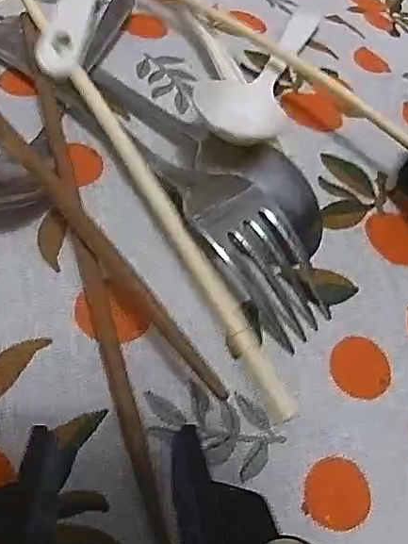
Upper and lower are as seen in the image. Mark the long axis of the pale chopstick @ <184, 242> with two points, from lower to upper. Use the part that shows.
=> <289, 419> and <72, 70>
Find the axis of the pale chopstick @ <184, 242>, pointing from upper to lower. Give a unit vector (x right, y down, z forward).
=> (0.49, 0.81, -0.33)
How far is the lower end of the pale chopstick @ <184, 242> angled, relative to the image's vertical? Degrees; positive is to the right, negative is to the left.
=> 32
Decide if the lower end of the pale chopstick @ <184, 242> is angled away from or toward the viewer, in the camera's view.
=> toward
